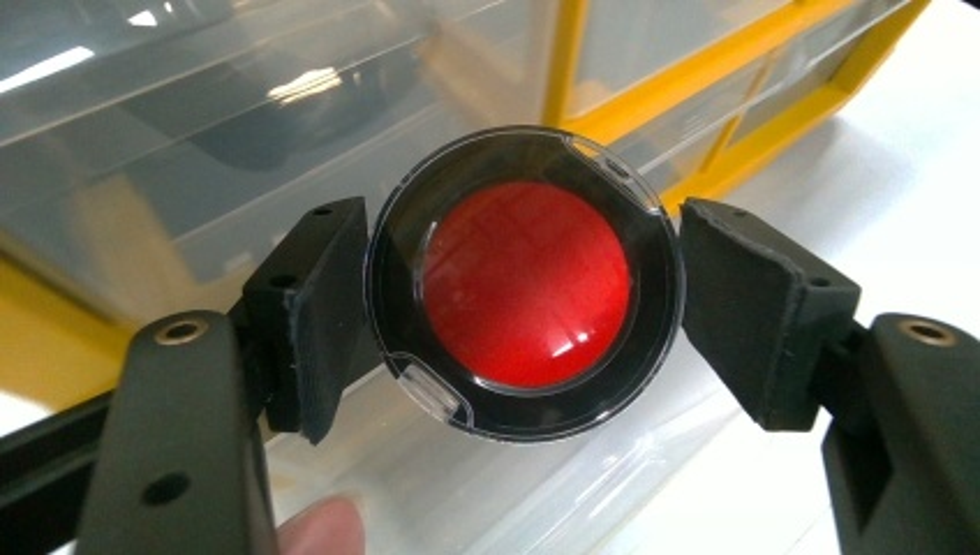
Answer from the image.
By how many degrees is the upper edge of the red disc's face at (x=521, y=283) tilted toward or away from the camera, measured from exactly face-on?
away from the camera by 8 deg
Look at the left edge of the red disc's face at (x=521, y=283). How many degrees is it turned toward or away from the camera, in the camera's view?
toward the camera by 6 deg
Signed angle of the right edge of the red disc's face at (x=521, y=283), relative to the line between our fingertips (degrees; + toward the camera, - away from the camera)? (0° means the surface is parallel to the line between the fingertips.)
-2
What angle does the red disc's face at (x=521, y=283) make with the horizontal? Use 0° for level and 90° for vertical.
21 deg
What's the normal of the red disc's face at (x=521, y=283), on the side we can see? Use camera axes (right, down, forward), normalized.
[0.04, -0.14, -0.99]
